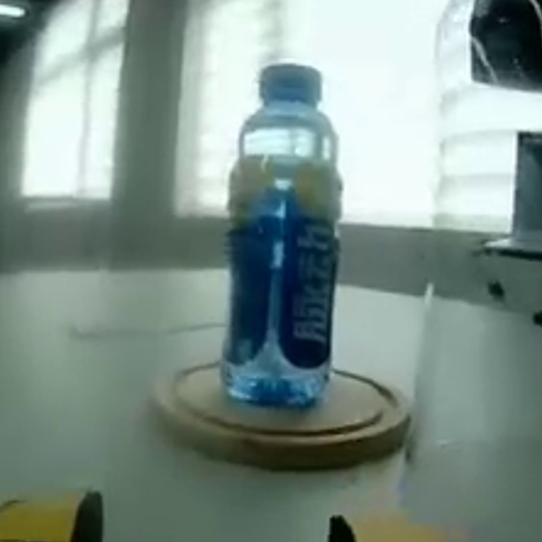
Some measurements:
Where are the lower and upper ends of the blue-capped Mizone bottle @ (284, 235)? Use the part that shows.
(275, 406) and (290, 65)
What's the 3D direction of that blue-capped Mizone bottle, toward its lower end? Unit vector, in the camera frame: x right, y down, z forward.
[-0.05, 1.00, 0.04]
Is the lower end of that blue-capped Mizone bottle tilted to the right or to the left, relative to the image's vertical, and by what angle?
To the left by 3 deg.
